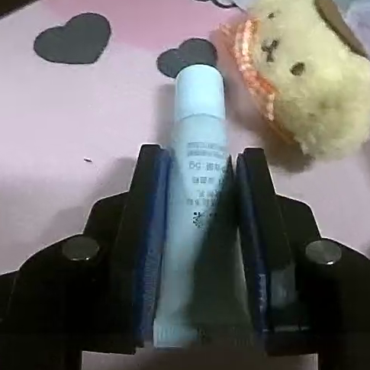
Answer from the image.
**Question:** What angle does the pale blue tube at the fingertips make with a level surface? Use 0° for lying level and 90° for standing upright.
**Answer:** 2°

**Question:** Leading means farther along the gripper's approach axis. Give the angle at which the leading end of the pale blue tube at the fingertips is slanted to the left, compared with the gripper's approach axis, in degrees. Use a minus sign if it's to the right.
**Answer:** 0

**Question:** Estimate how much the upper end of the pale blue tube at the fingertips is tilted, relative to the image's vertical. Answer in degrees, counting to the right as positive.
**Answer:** -1

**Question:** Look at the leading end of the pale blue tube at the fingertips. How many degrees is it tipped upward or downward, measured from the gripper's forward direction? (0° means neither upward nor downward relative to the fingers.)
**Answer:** up by 29°

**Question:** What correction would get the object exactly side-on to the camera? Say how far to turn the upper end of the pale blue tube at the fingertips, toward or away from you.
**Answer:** turn it toward me by 28°

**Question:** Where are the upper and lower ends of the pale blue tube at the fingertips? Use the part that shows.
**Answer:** column 198, row 65 and column 206, row 347

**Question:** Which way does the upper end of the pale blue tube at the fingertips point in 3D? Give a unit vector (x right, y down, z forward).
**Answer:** [0.00, -0.88, 0.48]

